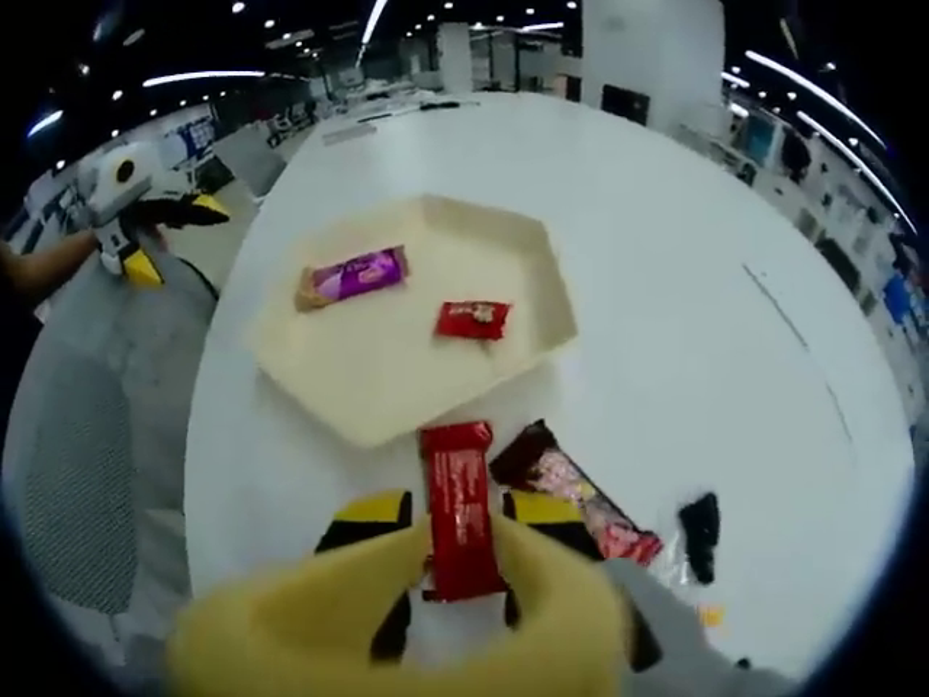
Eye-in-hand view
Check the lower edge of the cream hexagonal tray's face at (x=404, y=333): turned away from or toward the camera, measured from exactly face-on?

toward

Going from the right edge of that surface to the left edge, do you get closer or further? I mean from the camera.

further

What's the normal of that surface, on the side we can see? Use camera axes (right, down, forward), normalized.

x=-0.07, y=-0.59, z=-0.80

